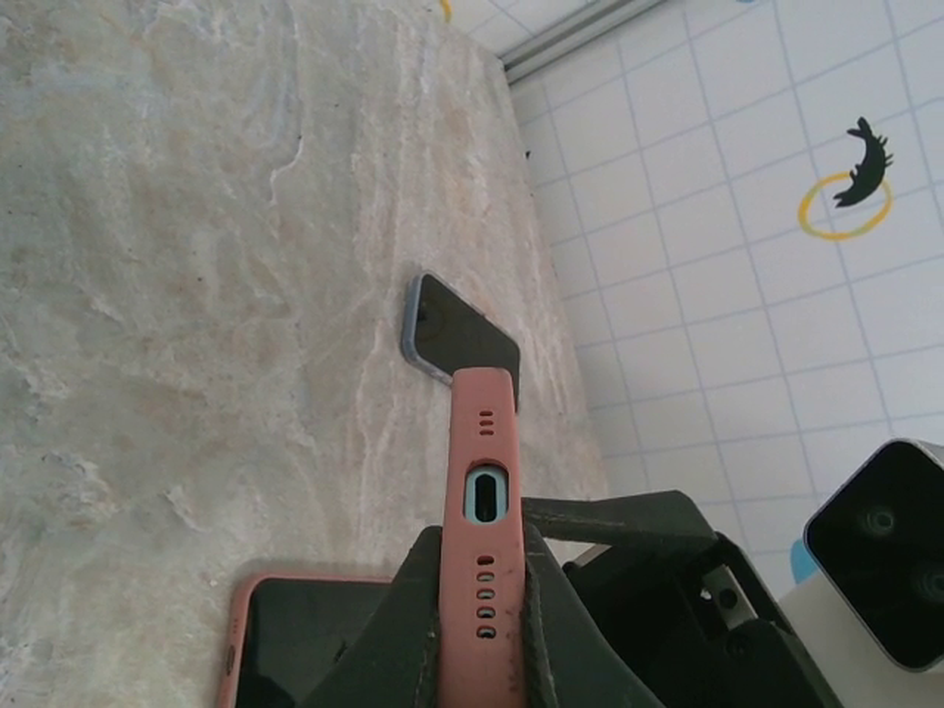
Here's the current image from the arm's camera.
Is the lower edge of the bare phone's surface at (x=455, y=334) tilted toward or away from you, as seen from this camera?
toward
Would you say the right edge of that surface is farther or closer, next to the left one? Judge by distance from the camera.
farther
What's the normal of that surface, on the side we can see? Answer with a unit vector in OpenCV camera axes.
[0.82, -0.18, -0.54]
